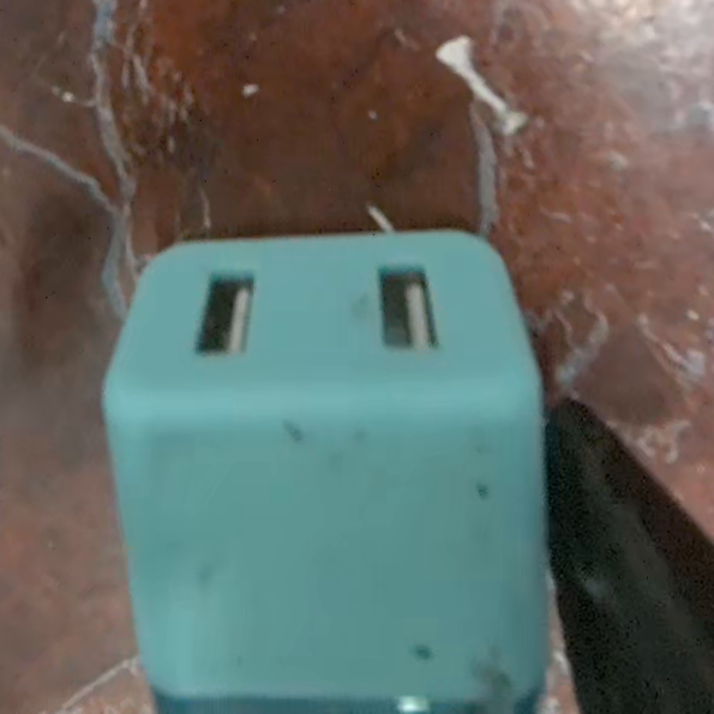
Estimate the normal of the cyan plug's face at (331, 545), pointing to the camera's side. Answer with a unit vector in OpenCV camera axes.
[0.02, 0.58, -0.81]
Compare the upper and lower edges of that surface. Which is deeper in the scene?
the lower edge
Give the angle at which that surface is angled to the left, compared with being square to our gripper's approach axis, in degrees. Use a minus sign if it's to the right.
5
